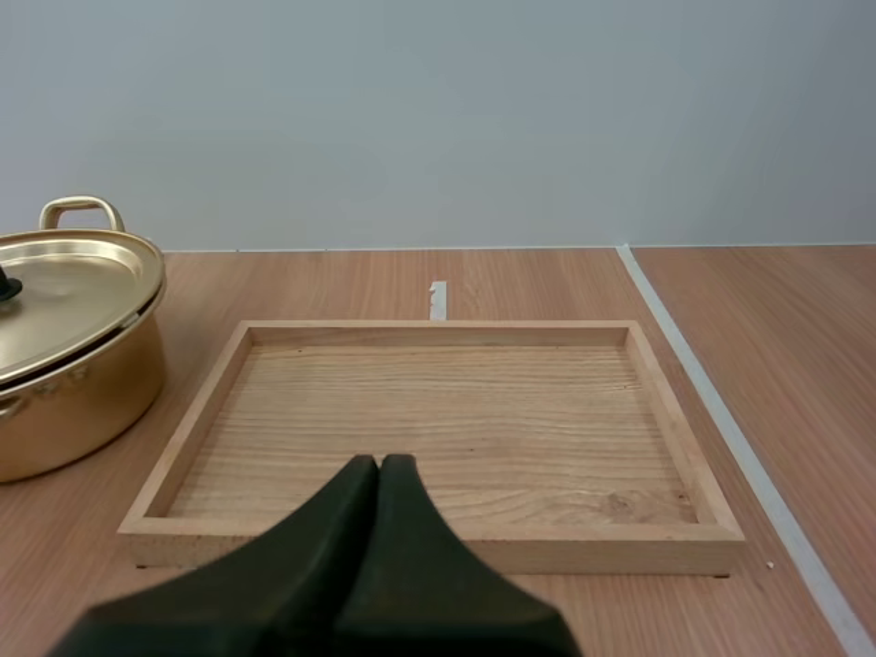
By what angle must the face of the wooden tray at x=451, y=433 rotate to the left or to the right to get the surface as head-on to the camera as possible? 0 degrees
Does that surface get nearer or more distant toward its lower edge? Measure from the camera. Nearer
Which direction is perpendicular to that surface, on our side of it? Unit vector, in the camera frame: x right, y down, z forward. (-0.02, -0.81, -0.58)
